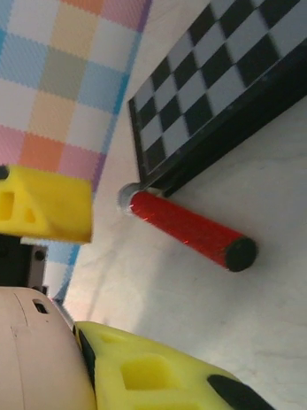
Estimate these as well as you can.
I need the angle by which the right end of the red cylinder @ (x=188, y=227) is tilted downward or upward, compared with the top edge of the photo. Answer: 28° down.
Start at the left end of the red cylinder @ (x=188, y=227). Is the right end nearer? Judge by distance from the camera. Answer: Yep.
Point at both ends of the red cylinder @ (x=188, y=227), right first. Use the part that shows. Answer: (x=253, y=261) and (x=131, y=197)
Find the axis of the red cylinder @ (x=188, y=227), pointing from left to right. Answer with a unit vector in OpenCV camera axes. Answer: x=0.54, y=0.29, z=-0.79
